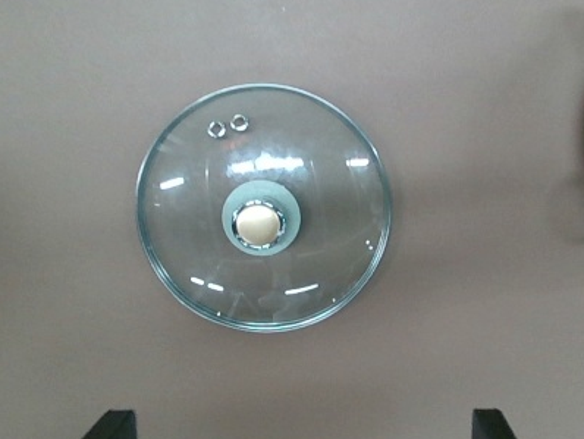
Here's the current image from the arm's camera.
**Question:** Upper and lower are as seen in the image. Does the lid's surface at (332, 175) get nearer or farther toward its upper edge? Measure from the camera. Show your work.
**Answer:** Normal (right, down, forward): (-0.02, 0.22, -0.98)
Result: nearer

